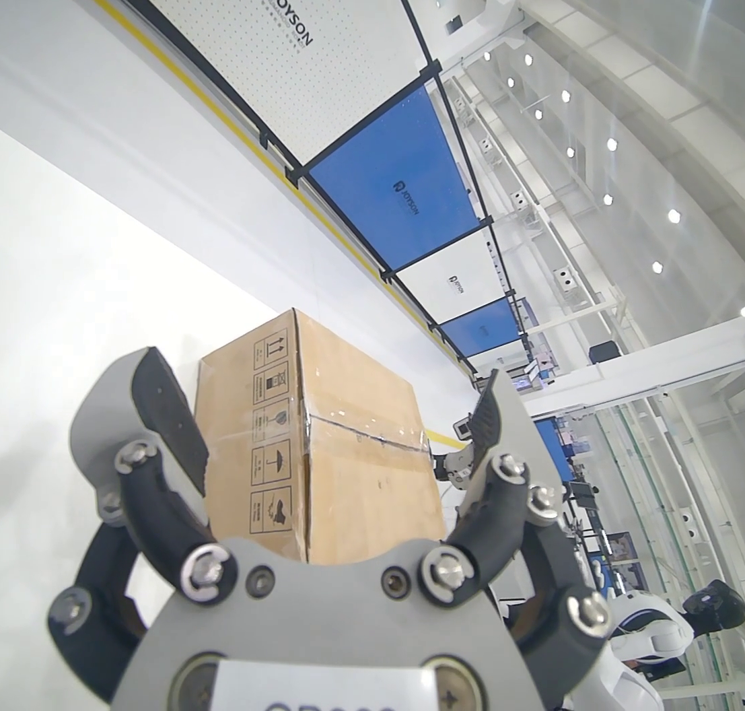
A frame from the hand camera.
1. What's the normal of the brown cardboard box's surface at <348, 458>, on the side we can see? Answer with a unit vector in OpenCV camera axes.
(0.86, -0.32, -0.39)
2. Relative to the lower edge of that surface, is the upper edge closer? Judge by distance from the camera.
no
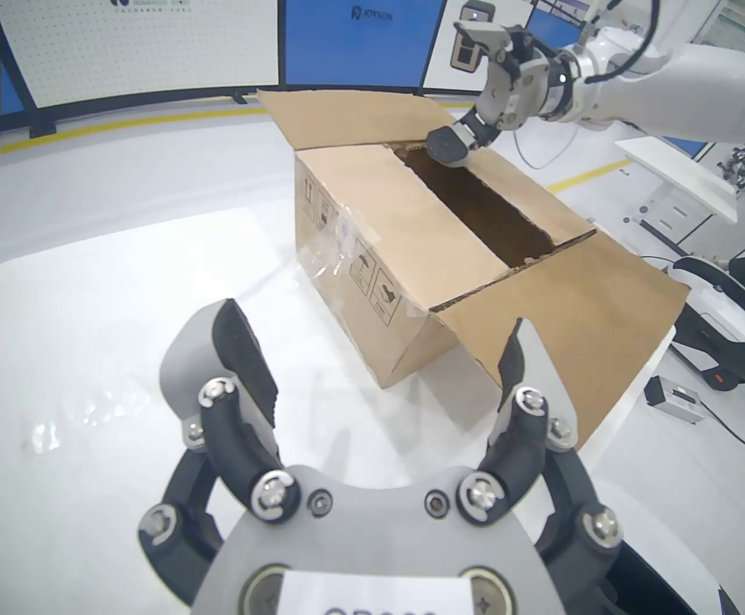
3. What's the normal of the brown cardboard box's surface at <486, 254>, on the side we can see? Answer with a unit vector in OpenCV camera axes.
(0.17, -0.56, -0.81)
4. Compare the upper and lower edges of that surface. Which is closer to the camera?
the lower edge
